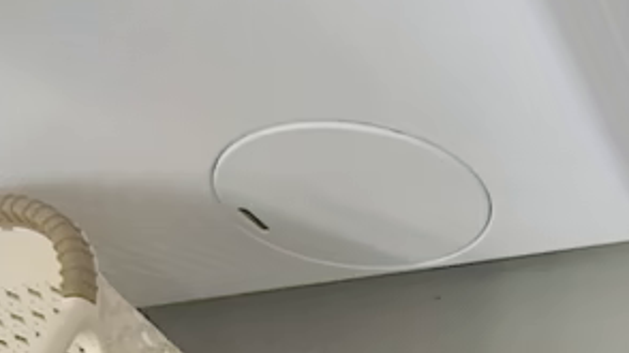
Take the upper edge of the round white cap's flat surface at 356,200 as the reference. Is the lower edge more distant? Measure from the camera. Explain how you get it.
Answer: Normal (right, down, forward): x=-0.14, y=0.85, z=-0.51
Result: Yes
